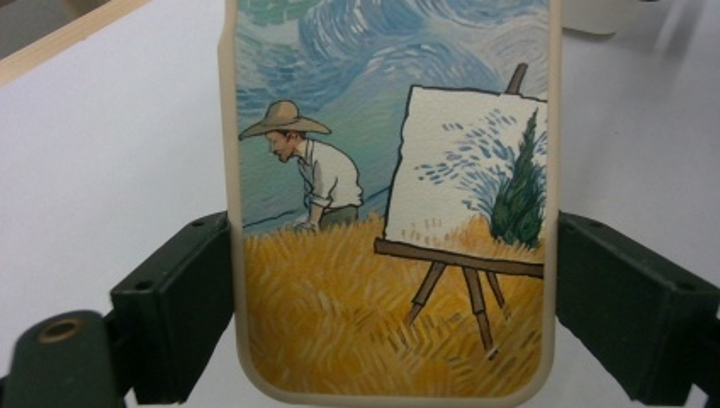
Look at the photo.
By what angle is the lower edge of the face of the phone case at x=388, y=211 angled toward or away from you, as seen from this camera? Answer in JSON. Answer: {"direction": "away", "degrees": 3}
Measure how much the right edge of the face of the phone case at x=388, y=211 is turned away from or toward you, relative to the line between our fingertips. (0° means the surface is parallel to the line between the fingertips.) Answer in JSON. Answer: {"direction": "toward", "degrees": 2}
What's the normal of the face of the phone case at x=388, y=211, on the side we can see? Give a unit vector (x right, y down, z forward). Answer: [-0.03, 0.04, -1.00]
